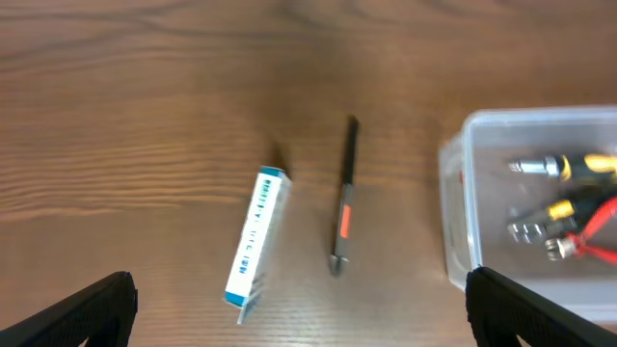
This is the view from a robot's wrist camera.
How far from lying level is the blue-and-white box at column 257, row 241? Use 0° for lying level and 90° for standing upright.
1°
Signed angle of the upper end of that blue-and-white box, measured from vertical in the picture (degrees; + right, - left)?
15
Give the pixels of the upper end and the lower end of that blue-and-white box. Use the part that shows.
column 277, row 168 and column 235, row 322
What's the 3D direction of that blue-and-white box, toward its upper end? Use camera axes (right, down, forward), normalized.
[0.25, -0.96, 0.13]
